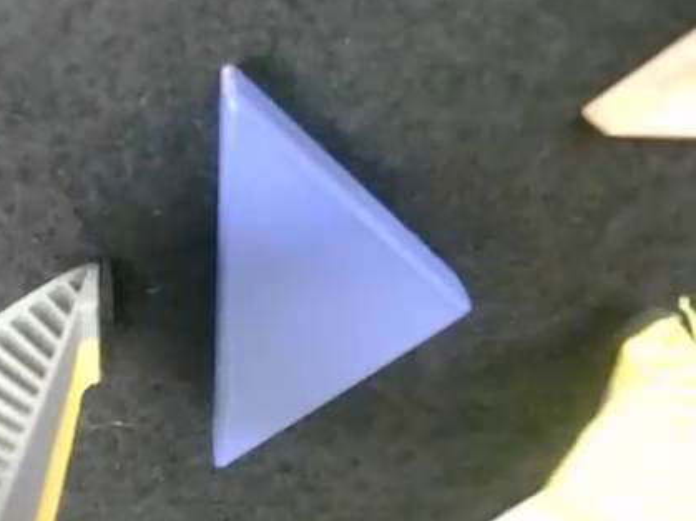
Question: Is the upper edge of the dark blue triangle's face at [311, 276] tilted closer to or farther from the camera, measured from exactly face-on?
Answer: closer

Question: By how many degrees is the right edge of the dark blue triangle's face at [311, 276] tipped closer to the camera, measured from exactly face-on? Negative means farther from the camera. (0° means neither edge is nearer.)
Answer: -7

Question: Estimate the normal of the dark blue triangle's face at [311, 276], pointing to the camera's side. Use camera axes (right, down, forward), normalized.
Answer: x=0.14, y=0.59, z=-0.80

